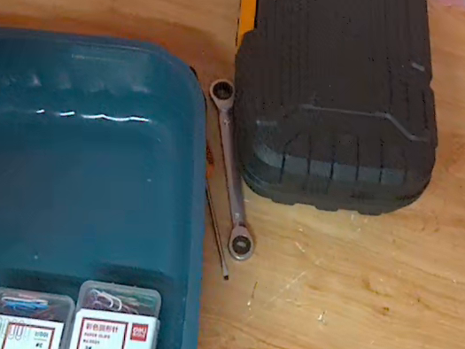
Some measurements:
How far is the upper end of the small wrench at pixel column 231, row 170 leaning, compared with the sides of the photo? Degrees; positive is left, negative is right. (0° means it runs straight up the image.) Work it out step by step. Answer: Ends: upper column 220, row 79; lower column 242, row 260
Result: 7
